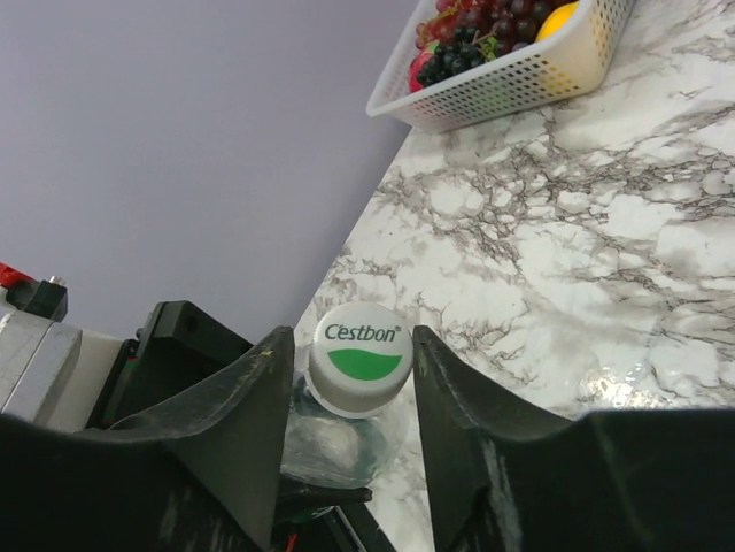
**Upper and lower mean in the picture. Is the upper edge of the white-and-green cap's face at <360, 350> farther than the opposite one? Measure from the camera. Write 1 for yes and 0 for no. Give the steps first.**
Normal (right, down, forward): (0.20, -0.47, -0.86)
Result: 1

